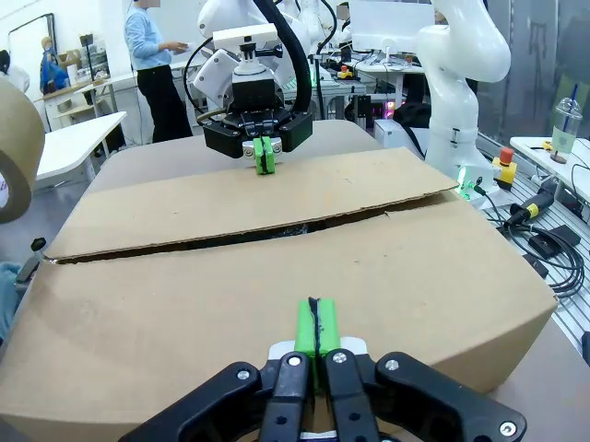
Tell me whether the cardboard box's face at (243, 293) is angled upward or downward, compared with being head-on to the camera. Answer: up
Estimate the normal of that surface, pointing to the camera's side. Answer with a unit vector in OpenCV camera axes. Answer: (-0.05, -0.82, -0.57)
